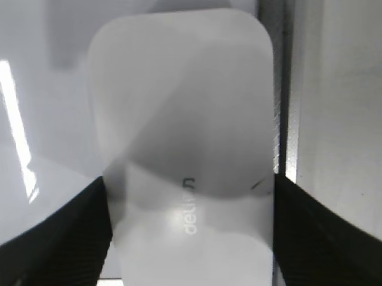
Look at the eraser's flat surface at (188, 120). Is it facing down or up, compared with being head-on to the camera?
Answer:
down
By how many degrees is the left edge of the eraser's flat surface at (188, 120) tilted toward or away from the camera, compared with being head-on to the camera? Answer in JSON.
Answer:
{"direction": "away", "degrees": 4}
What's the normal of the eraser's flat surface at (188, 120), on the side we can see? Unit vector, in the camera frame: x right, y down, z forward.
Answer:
[-0.06, 0.23, -0.97]
